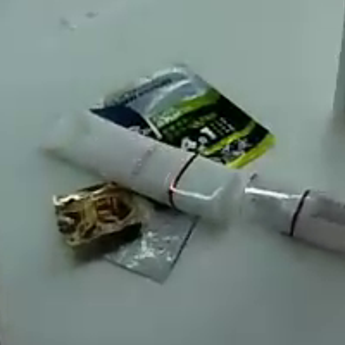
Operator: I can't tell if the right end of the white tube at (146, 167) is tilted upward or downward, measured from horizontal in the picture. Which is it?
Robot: Down
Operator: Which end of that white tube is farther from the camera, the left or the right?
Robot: Left
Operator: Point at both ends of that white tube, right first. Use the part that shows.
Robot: (240, 202) and (55, 125)
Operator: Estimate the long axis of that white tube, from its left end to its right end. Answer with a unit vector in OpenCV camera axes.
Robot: x=0.78, y=0.30, z=-0.54
